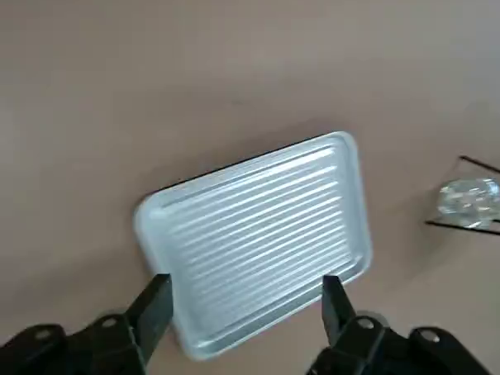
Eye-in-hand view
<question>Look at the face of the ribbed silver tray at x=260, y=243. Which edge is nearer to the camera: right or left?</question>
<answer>Left</answer>
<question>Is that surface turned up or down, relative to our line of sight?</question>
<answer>Down</answer>
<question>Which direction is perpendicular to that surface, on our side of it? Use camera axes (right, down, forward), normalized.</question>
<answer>(0.39, 0.19, -0.90)</answer>
